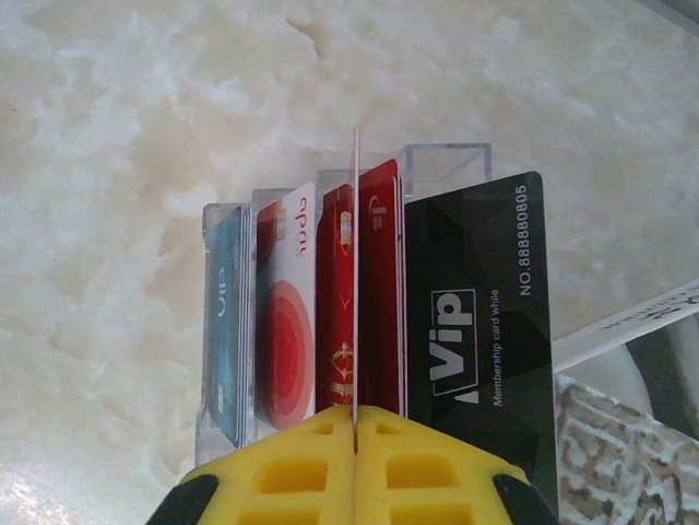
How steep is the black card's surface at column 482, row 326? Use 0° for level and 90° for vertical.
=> 48 deg
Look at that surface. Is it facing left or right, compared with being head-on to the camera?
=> left
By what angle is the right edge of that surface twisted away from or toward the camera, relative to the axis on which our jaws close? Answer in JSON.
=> {"direction": "toward", "degrees": 46}
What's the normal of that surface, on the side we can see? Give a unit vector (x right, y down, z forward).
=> (-0.72, -0.08, -0.69)
